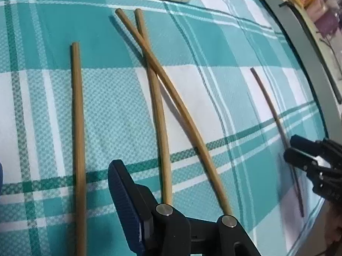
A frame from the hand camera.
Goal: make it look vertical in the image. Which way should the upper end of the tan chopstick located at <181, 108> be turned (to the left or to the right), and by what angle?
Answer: turn it 28° right
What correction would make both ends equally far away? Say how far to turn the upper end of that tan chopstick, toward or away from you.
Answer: 0°
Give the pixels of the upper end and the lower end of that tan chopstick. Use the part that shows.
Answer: <116, 9> and <228, 216>
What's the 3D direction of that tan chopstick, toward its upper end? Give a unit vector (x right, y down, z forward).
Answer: (-0.48, -0.88, -0.04)
